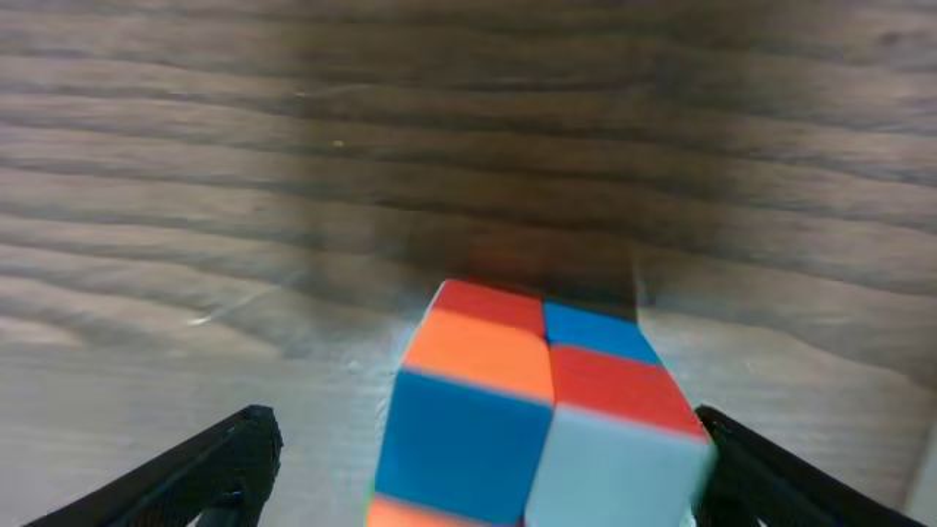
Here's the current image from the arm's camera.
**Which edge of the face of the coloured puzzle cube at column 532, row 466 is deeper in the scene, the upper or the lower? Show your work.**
Normal (right, down, forward): (-0.09, 0.21, -0.97)
Result: the lower edge

